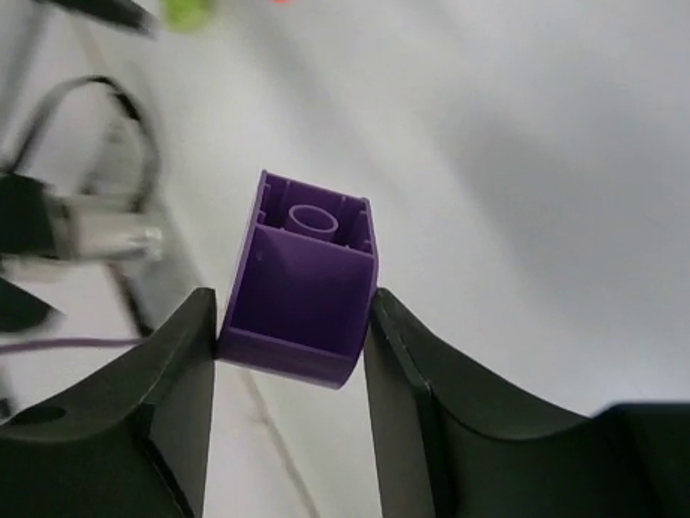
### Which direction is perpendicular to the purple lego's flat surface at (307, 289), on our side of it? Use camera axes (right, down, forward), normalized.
(0.13, 0.09, -0.99)

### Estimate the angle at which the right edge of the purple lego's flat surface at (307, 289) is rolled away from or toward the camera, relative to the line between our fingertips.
Away from the camera by 3 degrees

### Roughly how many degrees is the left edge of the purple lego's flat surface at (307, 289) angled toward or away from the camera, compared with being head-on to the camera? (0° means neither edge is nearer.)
Toward the camera by 4 degrees

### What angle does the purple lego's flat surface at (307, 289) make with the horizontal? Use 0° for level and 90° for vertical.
47 degrees

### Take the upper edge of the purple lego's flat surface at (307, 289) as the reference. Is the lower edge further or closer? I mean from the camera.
Further

